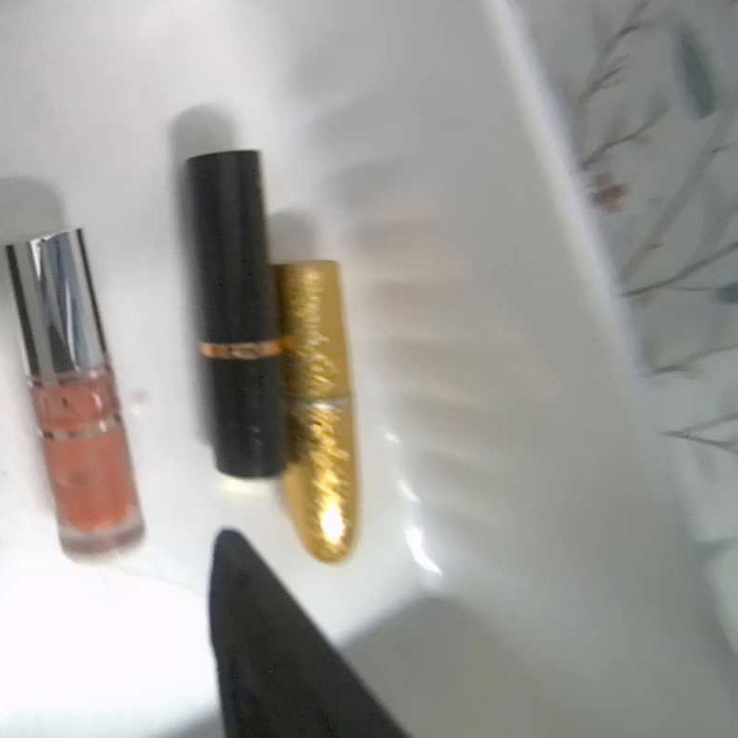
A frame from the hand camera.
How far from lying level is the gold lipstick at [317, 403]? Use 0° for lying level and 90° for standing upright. 1 degree
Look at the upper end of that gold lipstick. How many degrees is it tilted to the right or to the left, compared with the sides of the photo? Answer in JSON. {"direction": "left", "degrees": 4}
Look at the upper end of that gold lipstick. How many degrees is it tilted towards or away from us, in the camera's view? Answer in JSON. {"direction": "towards", "degrees": 13}
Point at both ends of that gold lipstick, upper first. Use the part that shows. [307, 260] and [328, 561]
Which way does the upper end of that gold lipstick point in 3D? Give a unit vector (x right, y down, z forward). (-0.02, -0.99, -0.17)
